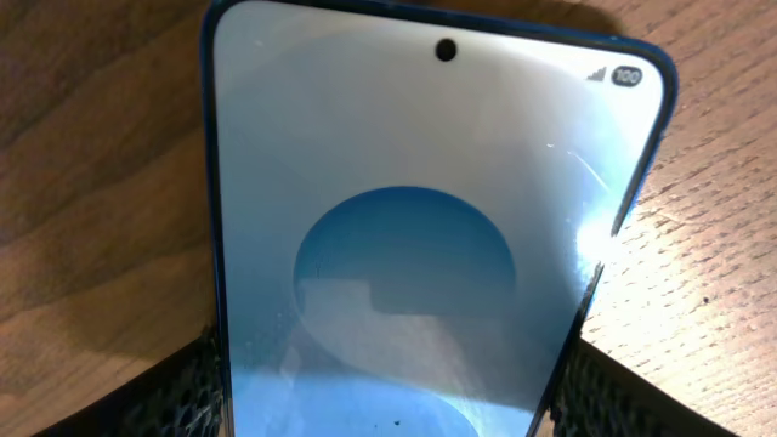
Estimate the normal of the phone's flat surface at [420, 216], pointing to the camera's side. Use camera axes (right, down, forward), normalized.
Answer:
(-0.03, 0.40, -0.91)
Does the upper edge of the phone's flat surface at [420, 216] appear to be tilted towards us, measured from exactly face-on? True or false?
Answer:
true
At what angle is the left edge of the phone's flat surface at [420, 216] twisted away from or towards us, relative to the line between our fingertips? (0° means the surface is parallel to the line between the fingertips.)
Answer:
away by 1°
